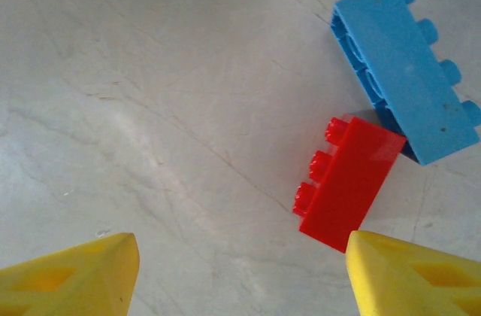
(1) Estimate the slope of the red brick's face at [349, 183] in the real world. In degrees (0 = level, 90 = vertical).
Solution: 1°.
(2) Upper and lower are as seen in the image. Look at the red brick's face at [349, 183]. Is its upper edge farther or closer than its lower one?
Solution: Closer.
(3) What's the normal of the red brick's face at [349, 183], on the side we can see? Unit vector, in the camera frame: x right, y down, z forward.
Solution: x=-0.24, y=0.17, z=-0.95
